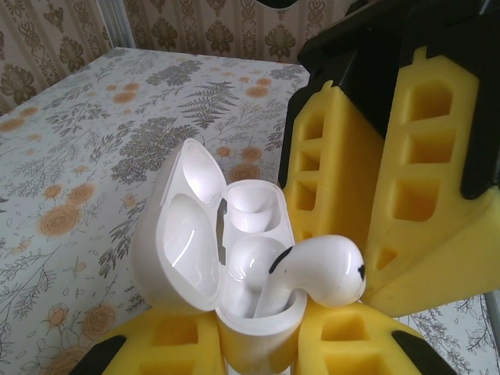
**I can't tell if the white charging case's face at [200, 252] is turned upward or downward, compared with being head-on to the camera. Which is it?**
Upward

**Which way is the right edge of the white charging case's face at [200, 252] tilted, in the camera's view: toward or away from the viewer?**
Away from the viewer

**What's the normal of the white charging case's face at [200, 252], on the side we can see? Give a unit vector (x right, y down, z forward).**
[0.81, -0.42, -0.40]

